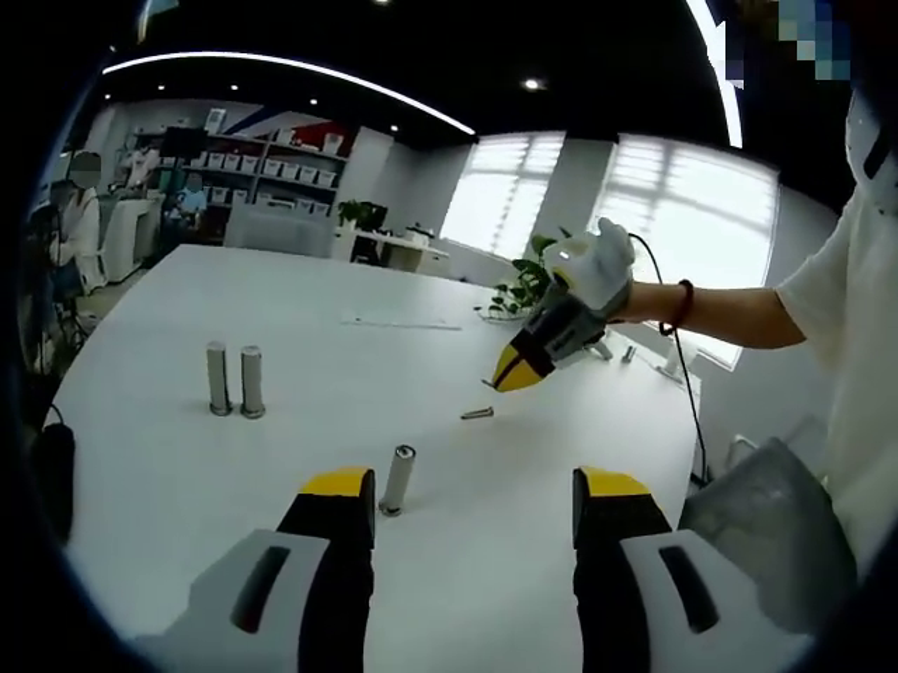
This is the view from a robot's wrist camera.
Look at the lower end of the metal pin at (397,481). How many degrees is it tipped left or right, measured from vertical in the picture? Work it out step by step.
Ends: lower (388,516); upper (407,445)
Result: left by 15 deg
